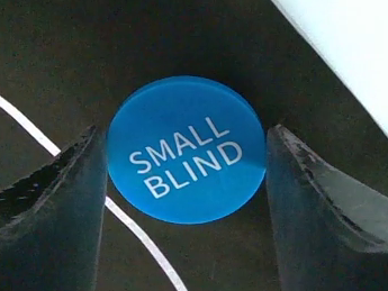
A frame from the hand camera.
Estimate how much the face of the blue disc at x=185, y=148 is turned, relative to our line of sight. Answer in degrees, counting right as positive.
-3
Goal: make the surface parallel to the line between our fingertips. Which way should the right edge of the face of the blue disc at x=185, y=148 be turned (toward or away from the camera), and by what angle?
turn it away from the camera by 2°
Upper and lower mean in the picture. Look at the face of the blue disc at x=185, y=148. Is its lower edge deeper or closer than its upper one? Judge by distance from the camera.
deeper
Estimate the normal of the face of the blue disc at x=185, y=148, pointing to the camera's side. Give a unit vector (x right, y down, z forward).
x=-0.04, y=0.26, z=-0.96
